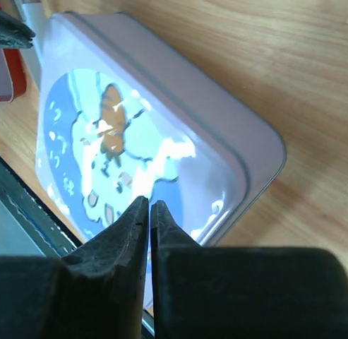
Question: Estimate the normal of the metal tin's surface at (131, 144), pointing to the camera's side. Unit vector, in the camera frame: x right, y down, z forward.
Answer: [-0.65, 0.34, -0.68]

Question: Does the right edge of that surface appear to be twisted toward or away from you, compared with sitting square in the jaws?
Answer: toward

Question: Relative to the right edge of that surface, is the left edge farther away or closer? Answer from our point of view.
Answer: farther away

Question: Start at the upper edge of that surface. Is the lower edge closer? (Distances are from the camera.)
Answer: no

